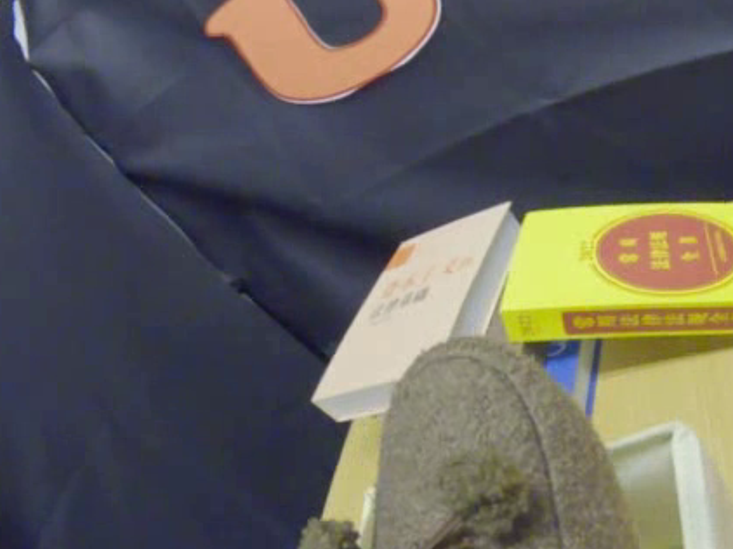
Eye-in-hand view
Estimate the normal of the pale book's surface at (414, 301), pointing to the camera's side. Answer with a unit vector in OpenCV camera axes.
[-0.62, -0.72, -0.32]

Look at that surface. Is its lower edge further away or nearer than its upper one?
nearer

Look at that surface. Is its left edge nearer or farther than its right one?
farther

